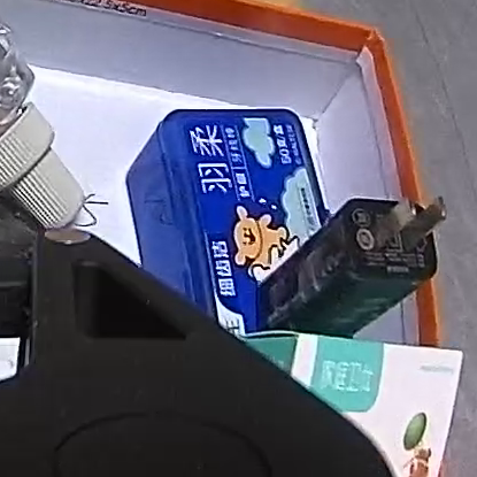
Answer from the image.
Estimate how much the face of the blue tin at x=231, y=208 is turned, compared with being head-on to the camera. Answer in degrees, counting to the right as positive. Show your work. Normal (right, down, forward): (0.52, -0.41, -0.75)
Result: 34
